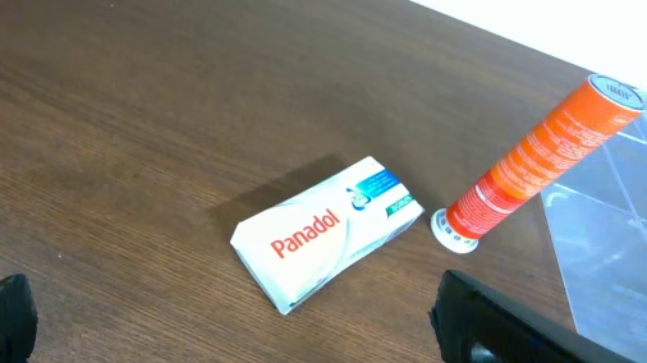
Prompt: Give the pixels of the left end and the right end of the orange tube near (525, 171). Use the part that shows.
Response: (442, 242) and (626, 85)

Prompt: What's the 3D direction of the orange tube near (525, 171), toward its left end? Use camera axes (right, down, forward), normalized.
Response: x=-0.36, y=0.59, z=0.72

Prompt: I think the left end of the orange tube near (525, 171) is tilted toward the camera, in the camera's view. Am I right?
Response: no

